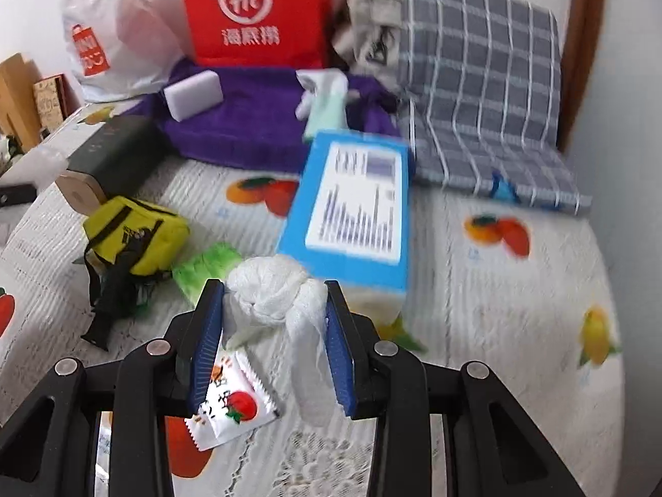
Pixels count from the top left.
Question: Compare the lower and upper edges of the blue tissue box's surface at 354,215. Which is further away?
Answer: the upper edge

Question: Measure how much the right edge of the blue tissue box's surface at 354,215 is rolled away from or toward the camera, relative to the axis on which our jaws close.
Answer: 5° toward the camera

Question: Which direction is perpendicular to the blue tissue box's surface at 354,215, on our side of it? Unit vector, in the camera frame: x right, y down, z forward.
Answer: [0.06, -0.57, -0.82]

